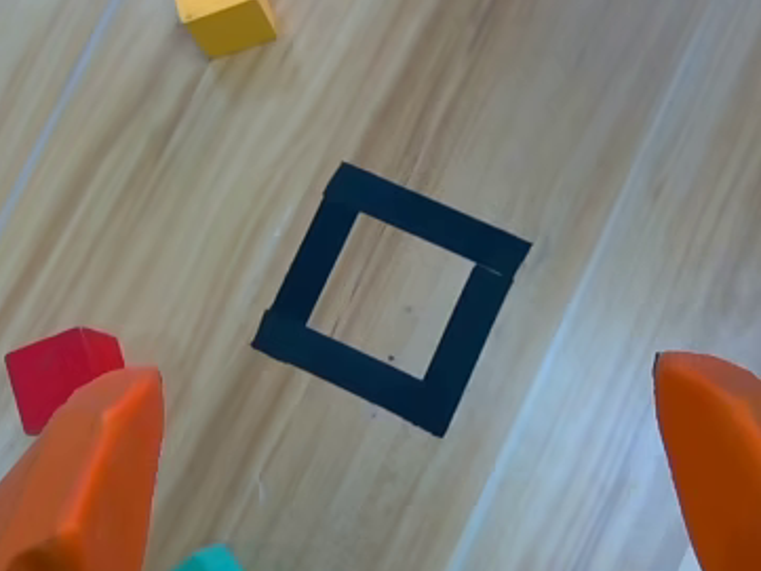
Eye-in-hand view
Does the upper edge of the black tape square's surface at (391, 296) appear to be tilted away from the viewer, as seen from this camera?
yes

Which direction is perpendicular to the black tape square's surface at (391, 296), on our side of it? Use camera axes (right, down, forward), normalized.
[-0.12, -0.20, -0.97]

